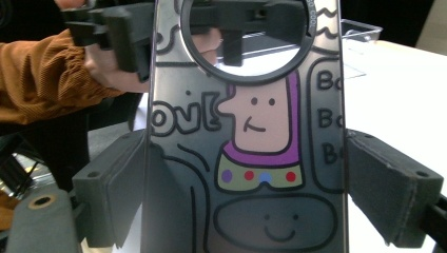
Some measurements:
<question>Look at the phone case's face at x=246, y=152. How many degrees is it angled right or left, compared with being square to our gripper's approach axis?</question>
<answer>left by 5°</answer>
